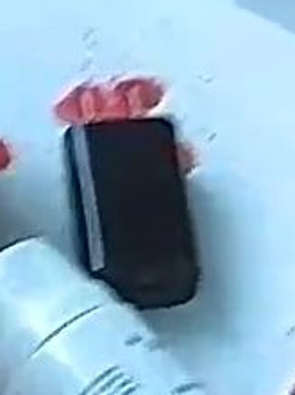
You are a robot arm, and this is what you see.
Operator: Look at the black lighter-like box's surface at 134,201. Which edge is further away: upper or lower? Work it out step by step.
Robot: Normal (right, down, forward): x=0.12, y=-0.51, z=-0.85
Result: upper
